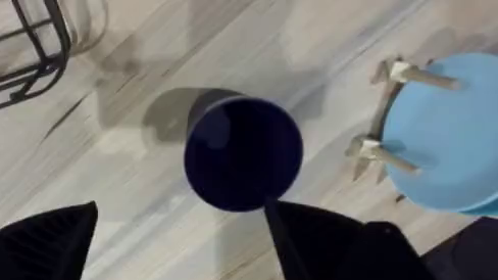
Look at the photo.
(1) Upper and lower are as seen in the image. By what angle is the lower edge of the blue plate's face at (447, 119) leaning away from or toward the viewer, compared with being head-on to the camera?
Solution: Toward the viewer by 6 degrees
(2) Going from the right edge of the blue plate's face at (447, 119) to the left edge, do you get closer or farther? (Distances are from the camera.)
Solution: Farther
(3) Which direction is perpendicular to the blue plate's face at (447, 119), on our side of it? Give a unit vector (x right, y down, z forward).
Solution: x=-0.89, y=-0.05, z=-0.45
